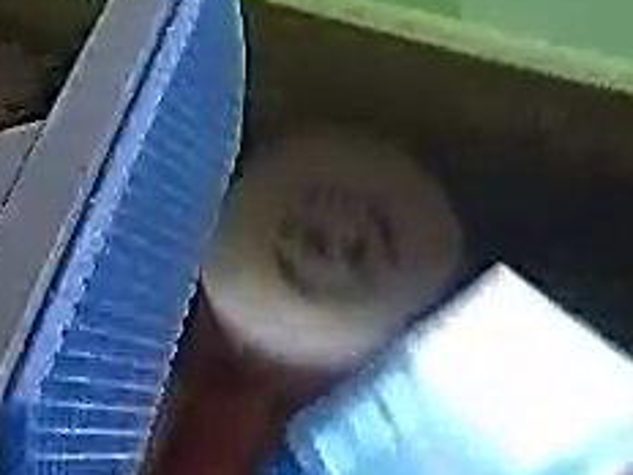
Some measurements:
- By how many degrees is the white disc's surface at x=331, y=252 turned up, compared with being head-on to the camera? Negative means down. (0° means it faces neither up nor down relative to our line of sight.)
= 26
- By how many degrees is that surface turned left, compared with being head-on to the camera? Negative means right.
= 10
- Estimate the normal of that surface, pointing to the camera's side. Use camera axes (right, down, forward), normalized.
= [-0.16, -0.44, -0.88]
